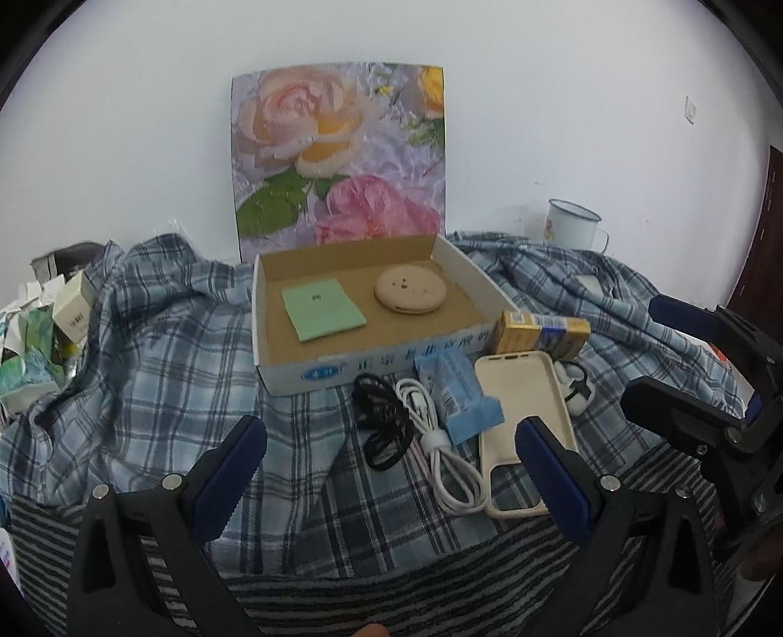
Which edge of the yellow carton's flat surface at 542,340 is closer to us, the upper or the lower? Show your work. Normal (right, down, forward): (-0.14, 0.67, -0.73)
Result: Upper
